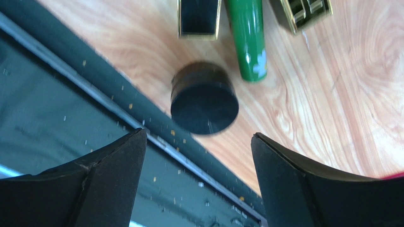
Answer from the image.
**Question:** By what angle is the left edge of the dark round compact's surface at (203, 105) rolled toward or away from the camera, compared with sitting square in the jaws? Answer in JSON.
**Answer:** {"direction": "toward", "degrees": 4}

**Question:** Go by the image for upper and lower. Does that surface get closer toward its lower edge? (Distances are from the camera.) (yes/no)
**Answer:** no

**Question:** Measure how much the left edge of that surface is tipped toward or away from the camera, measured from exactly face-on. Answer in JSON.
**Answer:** {"direction": "toward", "degrees": 5}

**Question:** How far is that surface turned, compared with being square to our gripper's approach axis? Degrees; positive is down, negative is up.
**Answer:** -16

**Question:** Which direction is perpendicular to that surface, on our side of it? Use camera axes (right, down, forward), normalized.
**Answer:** (0.07, 0.57, -0.82)

